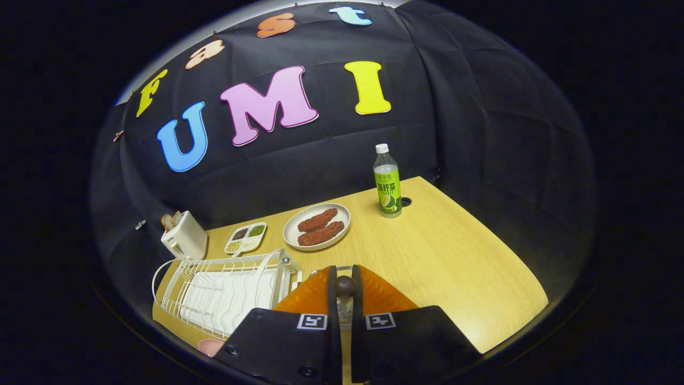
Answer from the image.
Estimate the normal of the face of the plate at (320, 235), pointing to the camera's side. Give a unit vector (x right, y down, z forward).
[-0.34, -0.84, -0.42]
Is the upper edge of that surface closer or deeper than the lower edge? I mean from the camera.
Deeper.
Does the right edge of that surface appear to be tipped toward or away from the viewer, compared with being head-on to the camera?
Toward.
